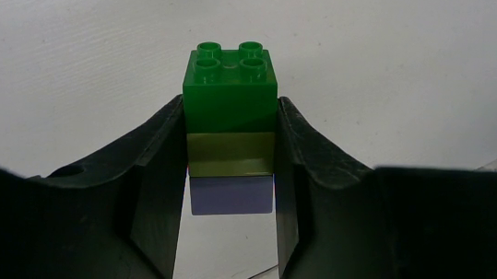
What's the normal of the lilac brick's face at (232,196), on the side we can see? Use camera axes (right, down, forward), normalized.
(0.06, 0.58, -0.81)
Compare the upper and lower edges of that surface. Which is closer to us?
Upper
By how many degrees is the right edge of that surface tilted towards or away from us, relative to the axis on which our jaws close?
Away by 3°
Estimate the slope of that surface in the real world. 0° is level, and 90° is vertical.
21°
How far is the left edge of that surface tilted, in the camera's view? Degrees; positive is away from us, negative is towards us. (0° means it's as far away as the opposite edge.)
-2
